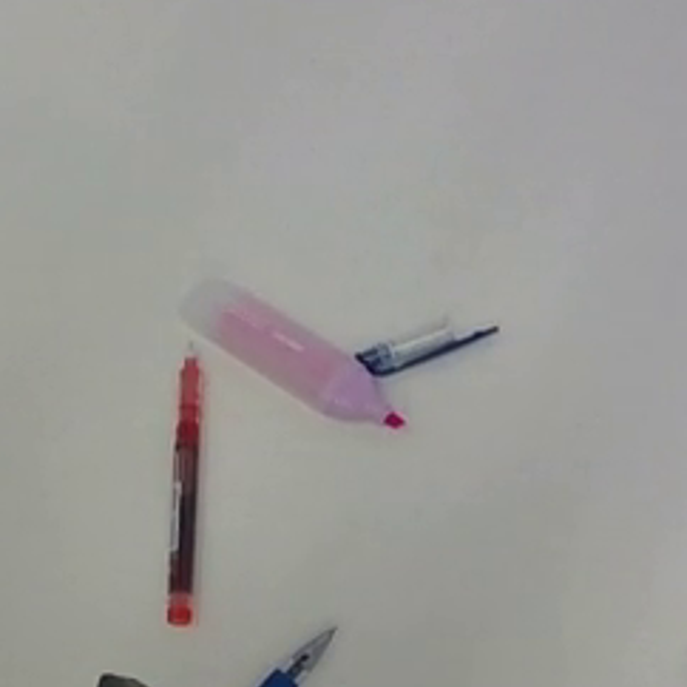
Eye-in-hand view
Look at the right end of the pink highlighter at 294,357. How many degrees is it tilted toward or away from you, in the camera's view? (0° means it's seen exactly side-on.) 24° toward me.
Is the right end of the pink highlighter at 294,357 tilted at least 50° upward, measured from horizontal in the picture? No.
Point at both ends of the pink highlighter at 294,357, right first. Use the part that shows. 399,426 and 192,290
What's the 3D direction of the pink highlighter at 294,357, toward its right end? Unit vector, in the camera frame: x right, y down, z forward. (0.76, 0.52, -0.38)
